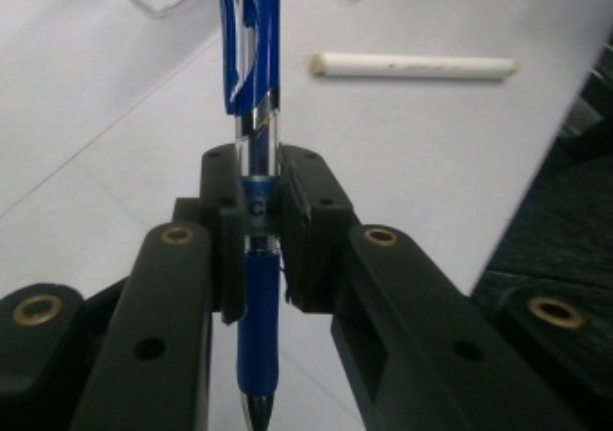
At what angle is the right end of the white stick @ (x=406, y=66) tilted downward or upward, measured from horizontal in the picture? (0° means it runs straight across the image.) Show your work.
Ends: right (x=517, y=69); left (x=311, y=62)
Result: 2 degrees down.

